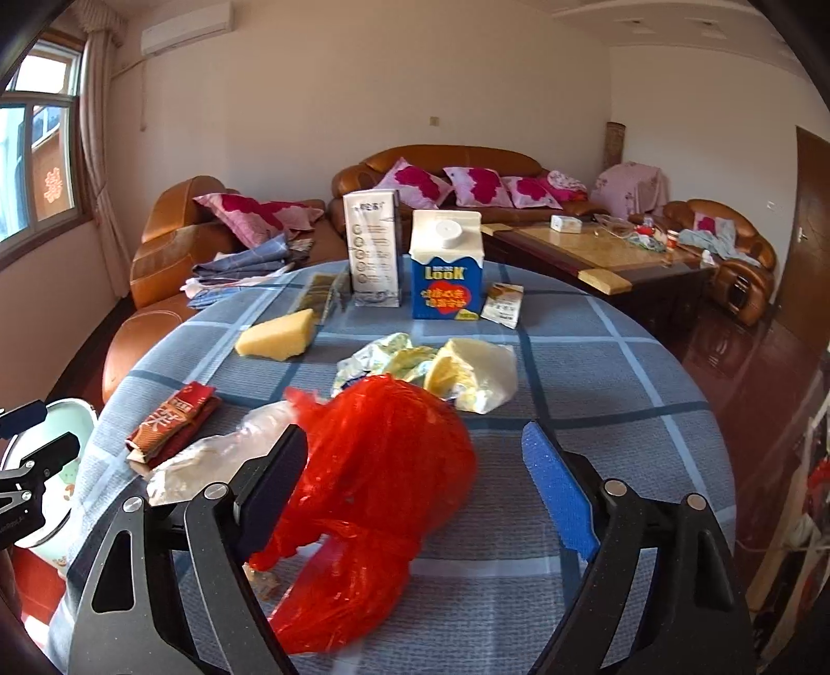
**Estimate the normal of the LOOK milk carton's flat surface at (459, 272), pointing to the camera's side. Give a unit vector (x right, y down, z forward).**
(-0.02, 0.52, -0.85)

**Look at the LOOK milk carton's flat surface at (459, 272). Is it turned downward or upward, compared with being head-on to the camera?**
Downward.

